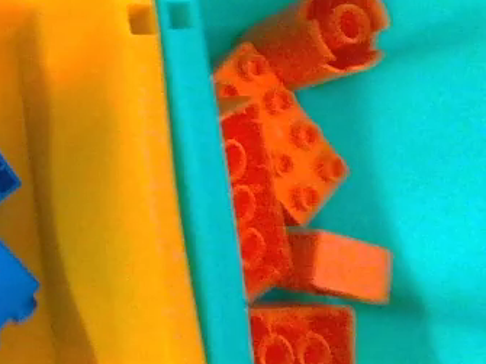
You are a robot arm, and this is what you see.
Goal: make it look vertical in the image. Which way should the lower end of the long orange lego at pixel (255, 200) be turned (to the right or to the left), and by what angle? turn it left by 11°
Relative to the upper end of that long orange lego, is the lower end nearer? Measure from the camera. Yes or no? no
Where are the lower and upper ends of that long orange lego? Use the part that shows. (274, 297) and (236, 106)
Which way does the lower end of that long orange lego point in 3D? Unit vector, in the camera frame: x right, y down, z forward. (0.18, 0.95, 0.26)
